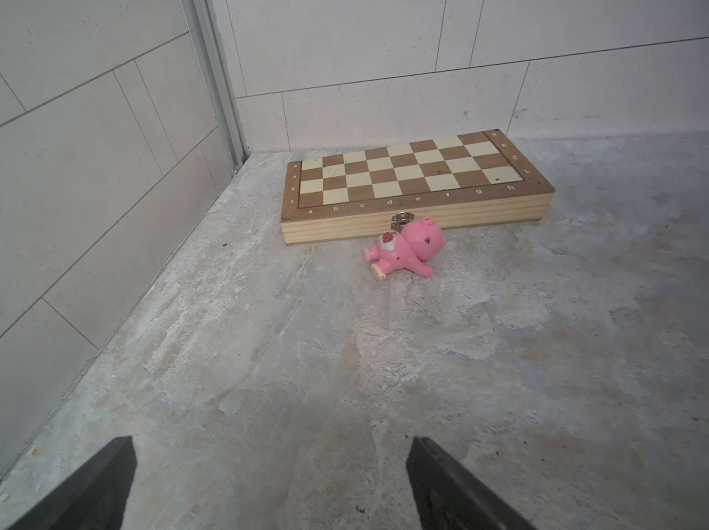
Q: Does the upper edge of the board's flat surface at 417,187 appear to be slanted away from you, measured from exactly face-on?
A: yes
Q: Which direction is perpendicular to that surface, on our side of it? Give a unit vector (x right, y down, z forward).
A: x=-0.01, y=-0.72, z=-0.70
